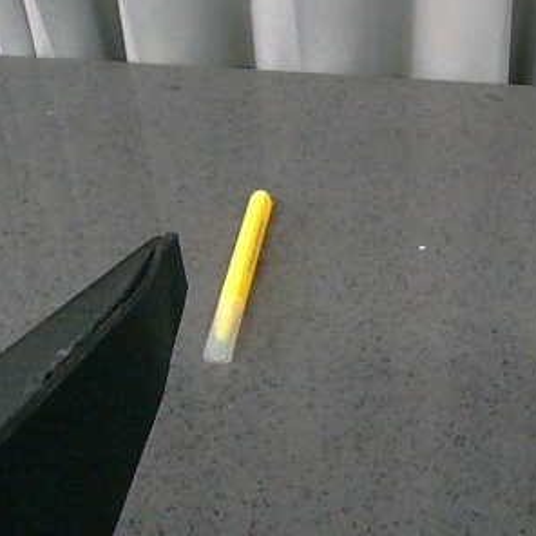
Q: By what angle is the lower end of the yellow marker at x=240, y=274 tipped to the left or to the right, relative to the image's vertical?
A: 16° left.
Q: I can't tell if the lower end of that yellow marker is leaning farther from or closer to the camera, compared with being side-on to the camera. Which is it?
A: Closer.
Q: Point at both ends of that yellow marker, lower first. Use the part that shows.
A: x=214, y=363 and x=263, y=191
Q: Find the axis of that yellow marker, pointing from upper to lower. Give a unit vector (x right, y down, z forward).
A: x=-0.16, y=0.72, z=-0.68
